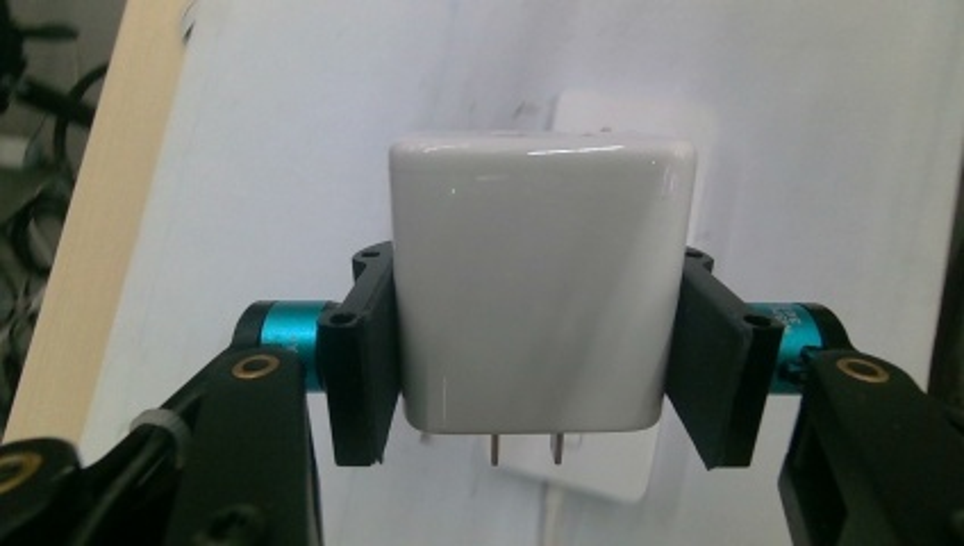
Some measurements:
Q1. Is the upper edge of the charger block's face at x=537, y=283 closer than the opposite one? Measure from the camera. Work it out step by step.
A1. Normal (right, down, forward): (-0.01, 0.30, -0.95)
Result: yes

